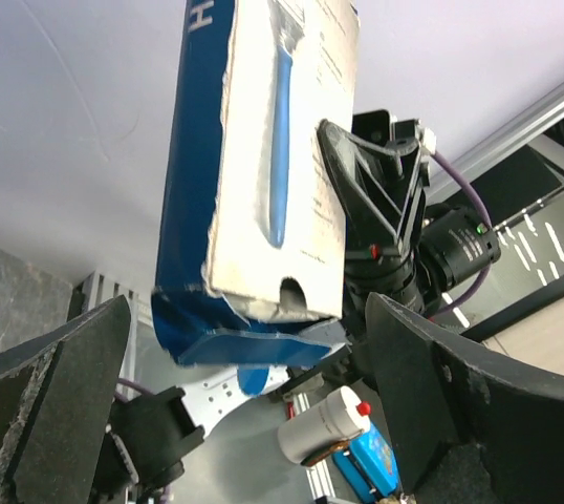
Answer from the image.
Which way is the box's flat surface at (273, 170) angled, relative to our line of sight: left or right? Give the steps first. Normal (right, down, forward): x=0.85, y=-0.04, z=-0.52
Result: right
